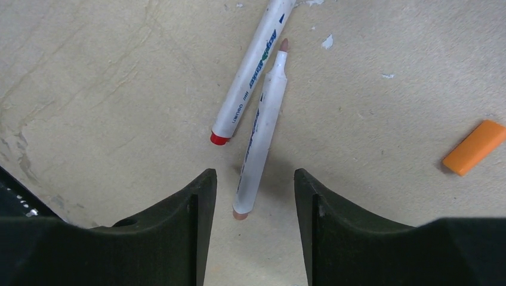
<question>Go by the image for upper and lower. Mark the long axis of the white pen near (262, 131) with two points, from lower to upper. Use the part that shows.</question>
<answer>(240, 220) and (285, 38)</answer>
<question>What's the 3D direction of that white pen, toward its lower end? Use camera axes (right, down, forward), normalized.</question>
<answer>(-0.22, 0.92, 0.32)</answer>
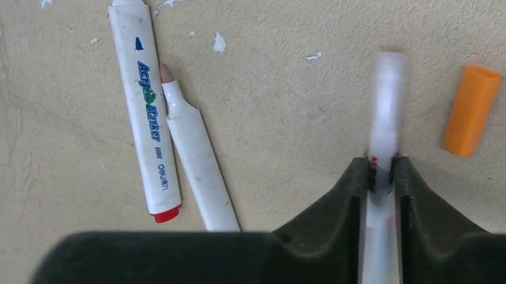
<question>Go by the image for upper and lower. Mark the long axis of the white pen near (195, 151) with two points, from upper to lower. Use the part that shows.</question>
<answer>(164, 63) and (226, 236)</answer>
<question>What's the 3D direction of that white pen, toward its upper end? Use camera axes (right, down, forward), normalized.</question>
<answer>(-0.27, -0.92, -0.28)</answer>
